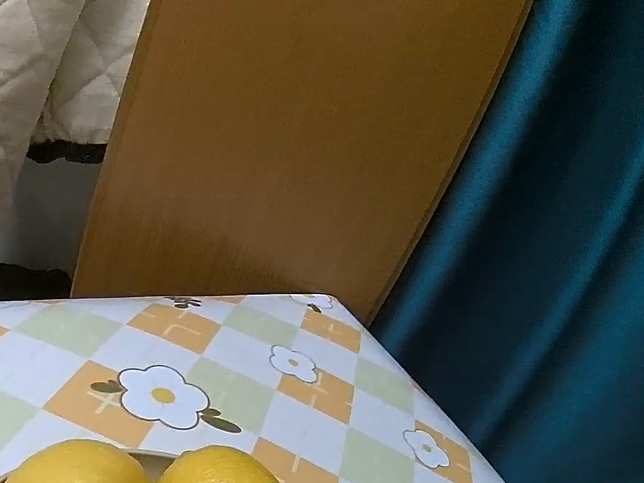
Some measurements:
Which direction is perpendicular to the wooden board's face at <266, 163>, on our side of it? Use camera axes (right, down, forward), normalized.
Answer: (0.20, 0.38, -0.90)
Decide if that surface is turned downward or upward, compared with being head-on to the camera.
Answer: down
